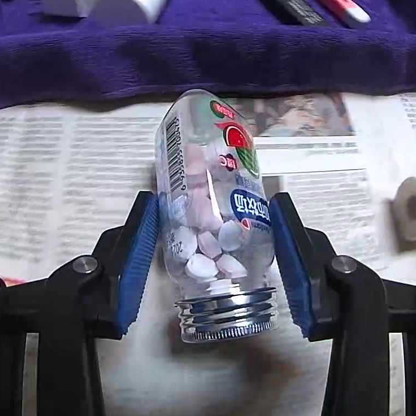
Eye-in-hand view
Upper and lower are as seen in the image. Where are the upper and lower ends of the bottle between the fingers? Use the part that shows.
[196, 89] and [233, 338]
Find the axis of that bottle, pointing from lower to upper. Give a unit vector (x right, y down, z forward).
x=-0.14, y=-0.96, z=0.26
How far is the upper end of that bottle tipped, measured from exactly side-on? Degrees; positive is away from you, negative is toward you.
16
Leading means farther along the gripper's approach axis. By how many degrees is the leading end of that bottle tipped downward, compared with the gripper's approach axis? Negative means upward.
-44
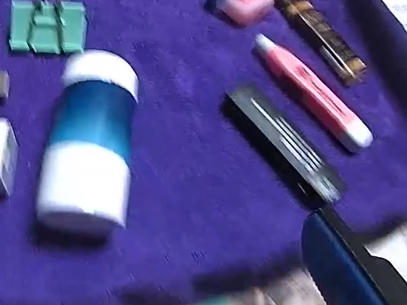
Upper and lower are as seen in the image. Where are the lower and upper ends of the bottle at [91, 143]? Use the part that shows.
[80, 235] and [102, 51]
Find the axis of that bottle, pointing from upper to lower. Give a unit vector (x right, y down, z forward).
x=0.03, y=0.89, z=-0.46
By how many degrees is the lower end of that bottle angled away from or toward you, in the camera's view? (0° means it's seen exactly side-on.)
toward by 29°
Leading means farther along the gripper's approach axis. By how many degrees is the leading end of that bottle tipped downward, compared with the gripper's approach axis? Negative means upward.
-40
